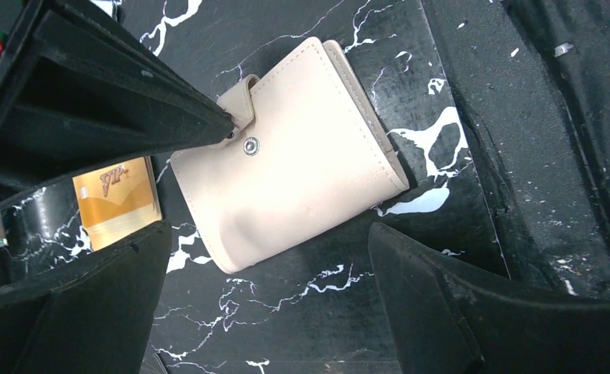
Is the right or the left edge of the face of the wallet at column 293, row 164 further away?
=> Left.
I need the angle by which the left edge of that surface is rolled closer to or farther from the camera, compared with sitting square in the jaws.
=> 29° farther.
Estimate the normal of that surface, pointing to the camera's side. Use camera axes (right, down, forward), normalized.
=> x=-0.40, y=0.10, z=-0.91
